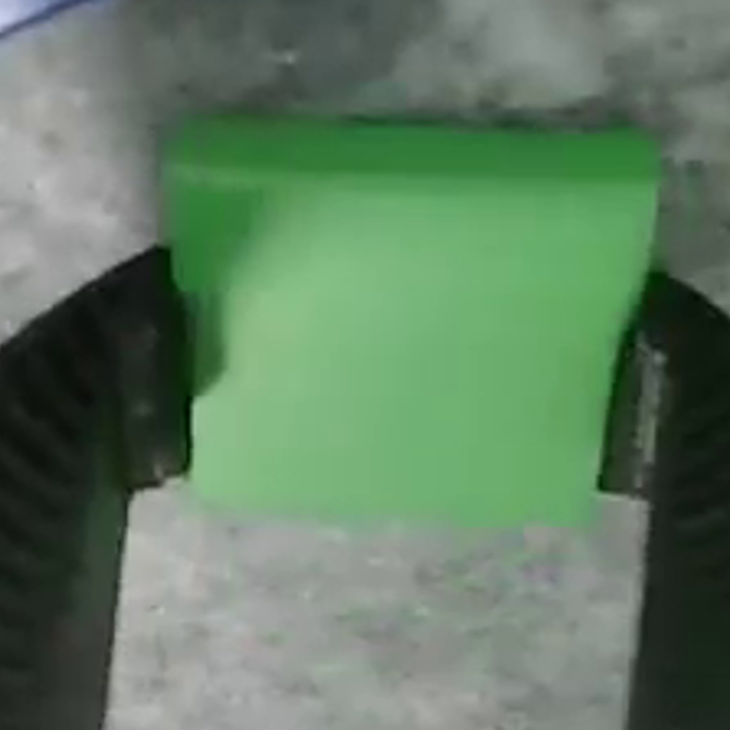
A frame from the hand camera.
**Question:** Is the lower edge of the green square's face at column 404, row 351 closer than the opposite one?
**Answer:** no

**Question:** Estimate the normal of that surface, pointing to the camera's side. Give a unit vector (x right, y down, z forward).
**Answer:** (-0.01, 0.69, -0.72)

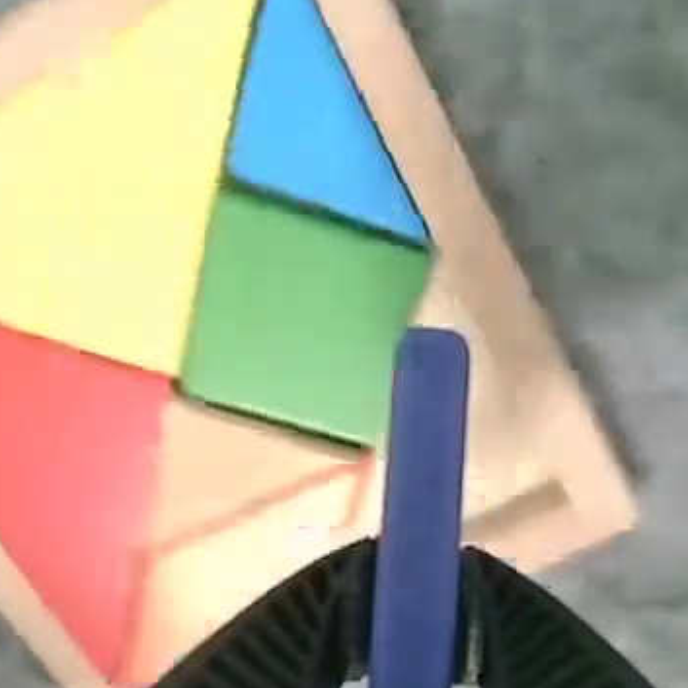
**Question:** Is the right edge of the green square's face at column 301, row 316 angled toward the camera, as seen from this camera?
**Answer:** yes

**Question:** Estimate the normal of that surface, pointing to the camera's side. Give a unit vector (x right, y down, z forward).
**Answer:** (-0.17, 0.29, -0.94)

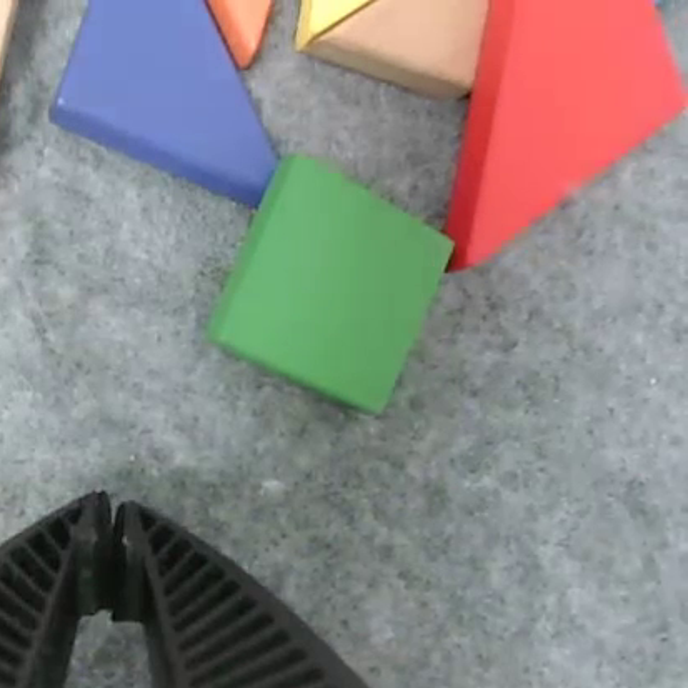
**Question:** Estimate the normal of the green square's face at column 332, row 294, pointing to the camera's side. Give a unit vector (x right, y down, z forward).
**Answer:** (0.42, -0.04, -0.91)

